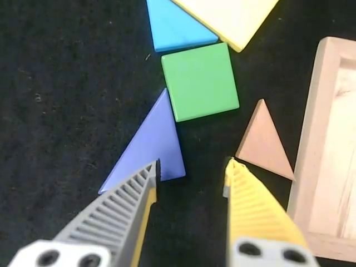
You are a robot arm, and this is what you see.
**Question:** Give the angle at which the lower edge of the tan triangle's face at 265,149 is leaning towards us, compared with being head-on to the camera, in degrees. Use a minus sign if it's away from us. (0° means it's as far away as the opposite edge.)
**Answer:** -4

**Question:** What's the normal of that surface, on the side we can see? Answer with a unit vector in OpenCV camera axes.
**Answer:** x=0.03, y=0.01, z=-1.00

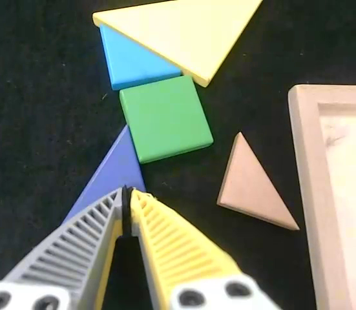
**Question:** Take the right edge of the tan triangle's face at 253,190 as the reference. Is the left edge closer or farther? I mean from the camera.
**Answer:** Closer.

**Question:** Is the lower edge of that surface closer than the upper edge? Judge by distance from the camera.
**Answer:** Yes.

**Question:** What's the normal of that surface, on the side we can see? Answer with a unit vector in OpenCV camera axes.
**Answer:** x=0.13, y=-0.30, z=-0.95

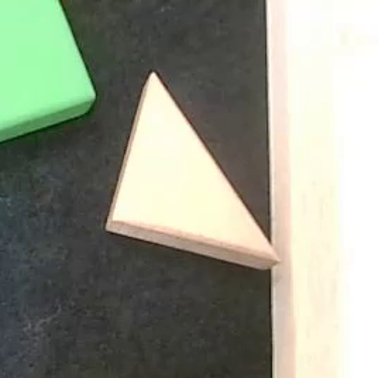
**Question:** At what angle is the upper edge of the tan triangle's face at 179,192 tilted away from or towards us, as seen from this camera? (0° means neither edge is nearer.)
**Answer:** 21 deg away.

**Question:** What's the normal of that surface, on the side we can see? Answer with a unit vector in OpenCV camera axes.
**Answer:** x=0.31, y=-0.35, z=-0.88

